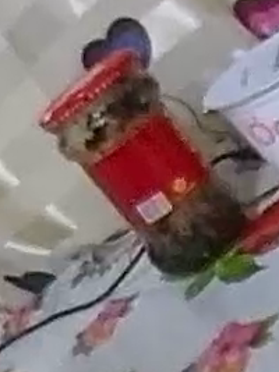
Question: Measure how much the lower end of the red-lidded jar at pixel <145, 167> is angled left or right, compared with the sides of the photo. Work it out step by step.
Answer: Ends: lower <210, 261>; upper <82, 73>
Result: Right by 34 degrees.

